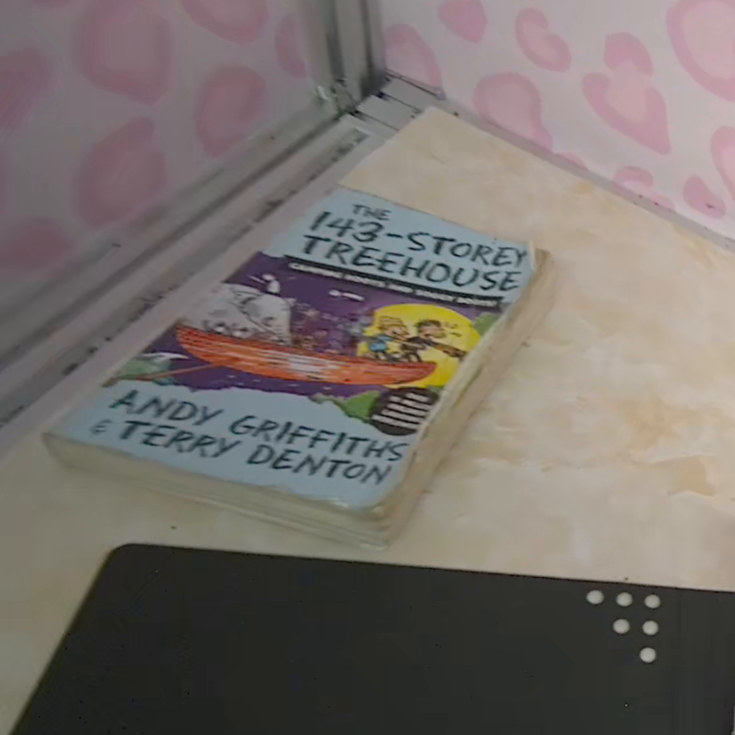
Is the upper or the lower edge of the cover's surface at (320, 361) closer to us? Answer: lower
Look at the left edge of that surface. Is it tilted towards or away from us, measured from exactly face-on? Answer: away
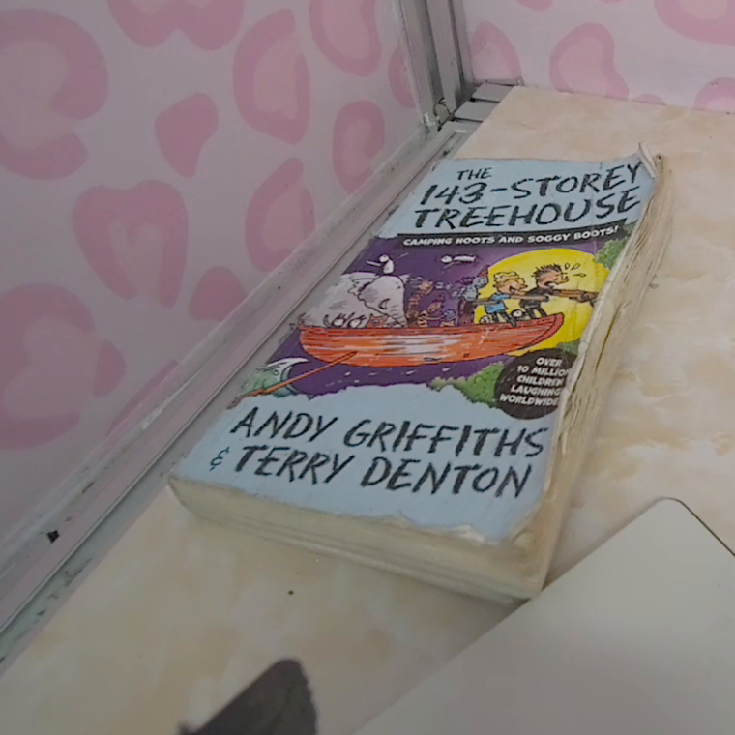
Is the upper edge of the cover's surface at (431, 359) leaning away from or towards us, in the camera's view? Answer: away
